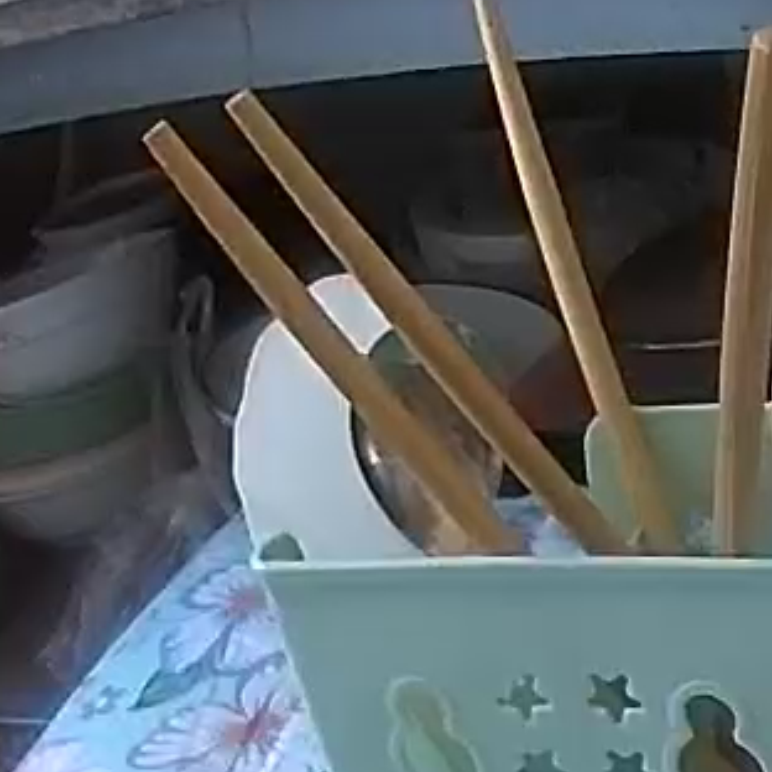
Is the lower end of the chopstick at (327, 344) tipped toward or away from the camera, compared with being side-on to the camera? away from the camera
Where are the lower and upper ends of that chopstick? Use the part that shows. (515, 558) and (151, 125)
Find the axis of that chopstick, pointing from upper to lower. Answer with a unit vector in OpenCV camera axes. (0.63, 0.70, 0.34)
